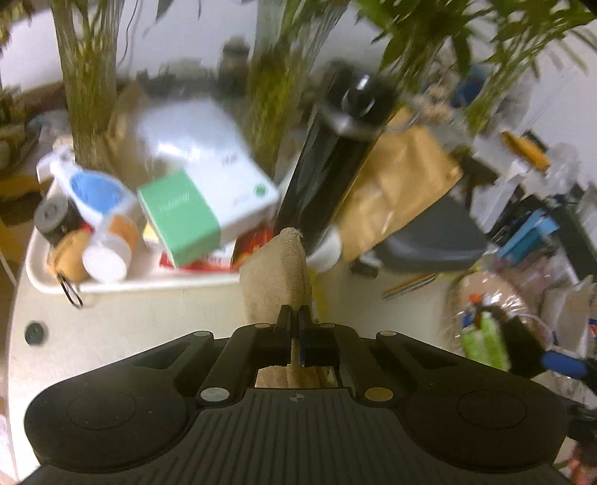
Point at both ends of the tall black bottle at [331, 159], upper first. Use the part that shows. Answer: [369, 72] and [292, 247]
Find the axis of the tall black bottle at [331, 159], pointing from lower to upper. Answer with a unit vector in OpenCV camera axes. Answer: x=0.27, y=-0.59, z=-0.76
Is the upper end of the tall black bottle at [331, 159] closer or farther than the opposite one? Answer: closer
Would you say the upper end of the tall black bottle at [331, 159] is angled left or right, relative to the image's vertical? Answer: right
